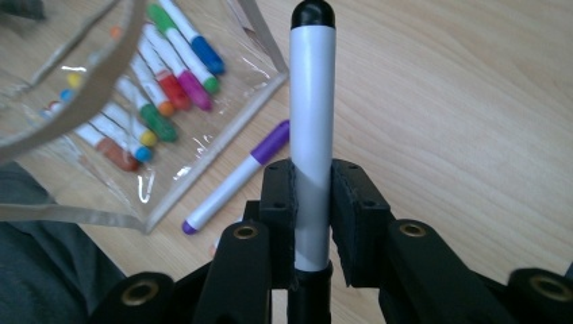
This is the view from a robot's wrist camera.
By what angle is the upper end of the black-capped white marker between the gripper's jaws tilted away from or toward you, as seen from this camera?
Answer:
Toward me by 3°.
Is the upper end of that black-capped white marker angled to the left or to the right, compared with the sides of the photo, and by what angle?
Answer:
0°.
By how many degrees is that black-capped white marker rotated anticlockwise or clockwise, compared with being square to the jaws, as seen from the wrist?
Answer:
Anticlockwise by 1°.
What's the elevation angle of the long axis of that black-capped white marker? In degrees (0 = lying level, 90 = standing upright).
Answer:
21°.
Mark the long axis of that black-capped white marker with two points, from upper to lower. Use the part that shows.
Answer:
[311, 0] and [313, 272]
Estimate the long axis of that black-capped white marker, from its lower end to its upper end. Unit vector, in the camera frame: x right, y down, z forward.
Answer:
(-0.02, -0.99, -0.12)
